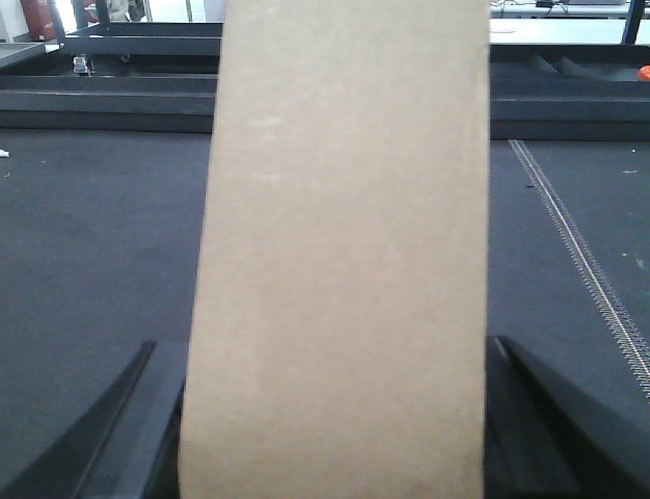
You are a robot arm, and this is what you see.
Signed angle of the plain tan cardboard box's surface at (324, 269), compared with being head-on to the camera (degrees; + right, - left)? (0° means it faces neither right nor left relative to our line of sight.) -2
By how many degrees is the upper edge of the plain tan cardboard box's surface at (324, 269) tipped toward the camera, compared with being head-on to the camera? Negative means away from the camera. -2
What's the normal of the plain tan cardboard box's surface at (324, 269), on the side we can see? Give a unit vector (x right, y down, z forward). [-0.03, -0.07, -1.00]
